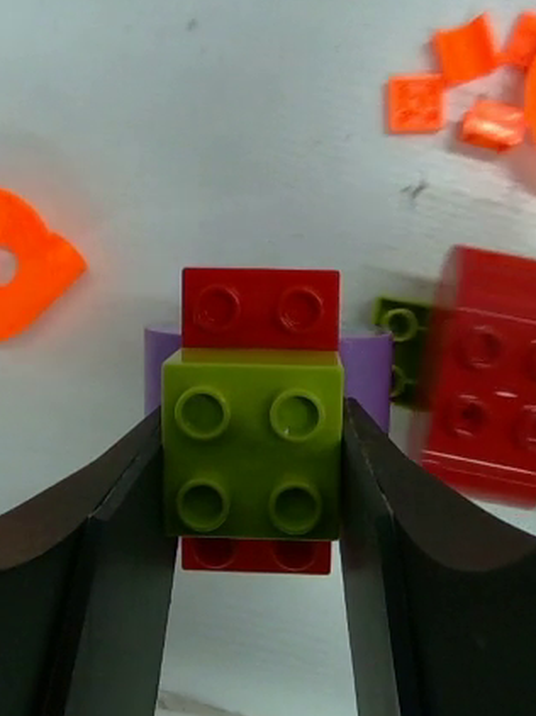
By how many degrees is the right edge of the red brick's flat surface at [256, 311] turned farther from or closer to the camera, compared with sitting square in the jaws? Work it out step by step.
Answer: Normal (right, down, forward): [-0.03, 0.02, -1.00]
Line between the fingertips: [1.00, -0.01, -0.03]
Result: 0 degrees
